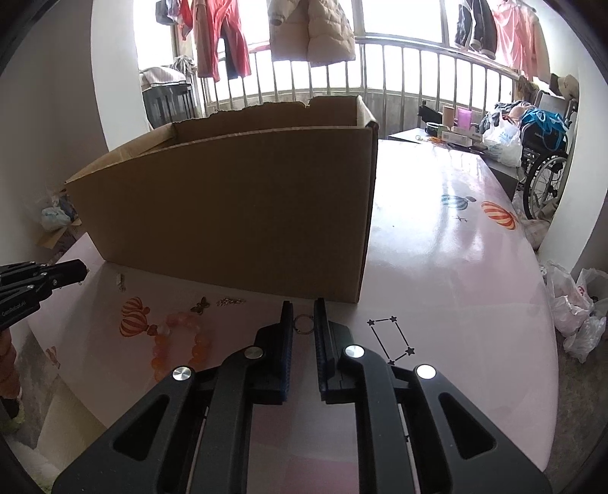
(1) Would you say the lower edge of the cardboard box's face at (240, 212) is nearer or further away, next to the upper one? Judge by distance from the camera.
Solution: Further away.
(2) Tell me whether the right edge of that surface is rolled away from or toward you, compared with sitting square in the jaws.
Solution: Toward me.
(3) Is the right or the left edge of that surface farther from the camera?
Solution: The left edge.
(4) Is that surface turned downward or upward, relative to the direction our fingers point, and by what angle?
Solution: 30° downward.
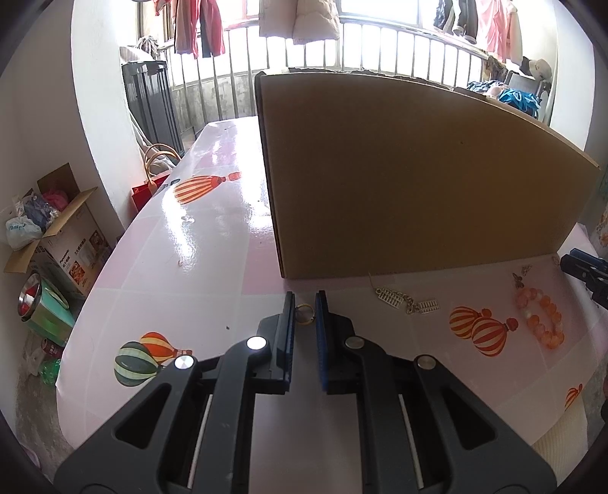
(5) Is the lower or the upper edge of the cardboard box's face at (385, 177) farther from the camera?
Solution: The lower edge.
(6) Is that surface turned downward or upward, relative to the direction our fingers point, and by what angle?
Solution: 30° downward.
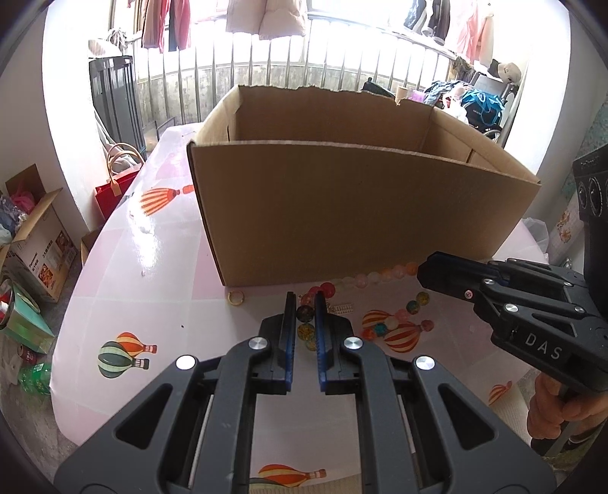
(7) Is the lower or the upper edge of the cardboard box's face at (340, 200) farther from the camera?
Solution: The lower edge.
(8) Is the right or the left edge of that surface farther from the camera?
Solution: The right edge.
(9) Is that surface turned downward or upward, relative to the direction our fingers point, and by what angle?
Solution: 33° downward.
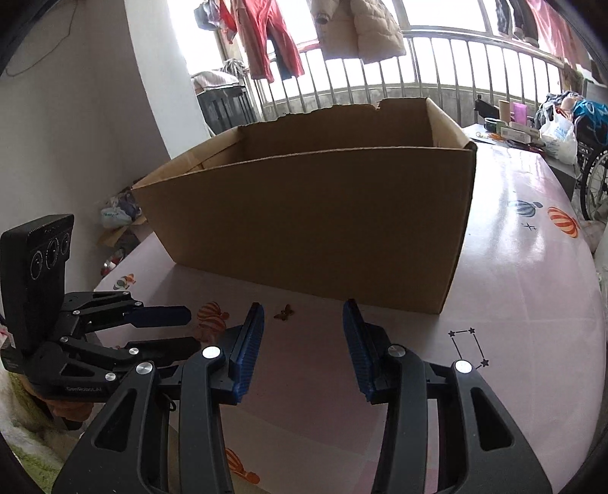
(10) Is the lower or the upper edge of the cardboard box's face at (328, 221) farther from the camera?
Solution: The lower edge.
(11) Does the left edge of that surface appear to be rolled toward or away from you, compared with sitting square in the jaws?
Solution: Away from me.
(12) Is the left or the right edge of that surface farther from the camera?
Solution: The left edge.
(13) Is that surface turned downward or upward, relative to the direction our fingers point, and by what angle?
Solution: 34° downward.
